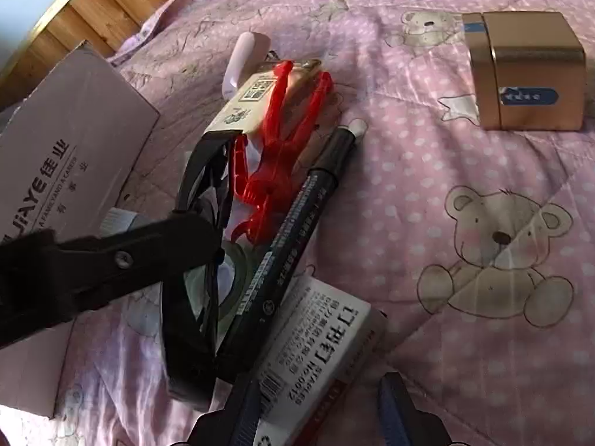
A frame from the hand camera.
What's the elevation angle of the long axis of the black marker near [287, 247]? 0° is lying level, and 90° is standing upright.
6 degrees.
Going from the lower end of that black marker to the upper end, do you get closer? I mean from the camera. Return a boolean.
False
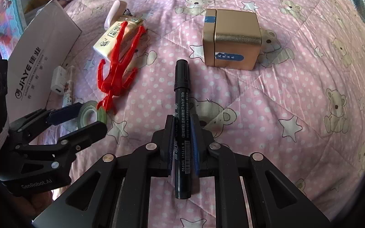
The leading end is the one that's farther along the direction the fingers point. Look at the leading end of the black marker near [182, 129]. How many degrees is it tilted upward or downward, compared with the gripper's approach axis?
46 degrees up.
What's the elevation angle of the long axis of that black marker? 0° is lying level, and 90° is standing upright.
3 degrees.
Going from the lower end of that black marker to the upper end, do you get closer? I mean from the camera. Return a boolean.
False
